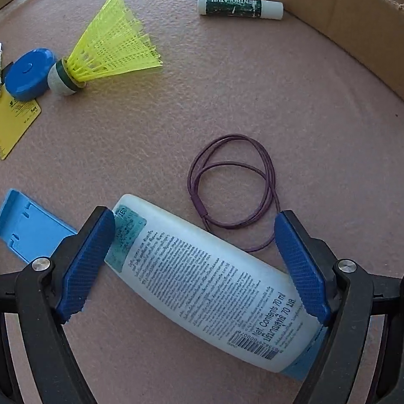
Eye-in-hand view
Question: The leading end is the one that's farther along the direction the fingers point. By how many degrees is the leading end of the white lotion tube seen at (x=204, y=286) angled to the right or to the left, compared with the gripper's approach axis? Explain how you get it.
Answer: Ends: left (x=108, y=212); right (x=310, y=345)
Axis, right to left (right, down, forward): x=-0.80, y=-0.49, z=0.34
Fingers: x=-0.04, y=-0.48, z=0.88
Result: 55 degrees left

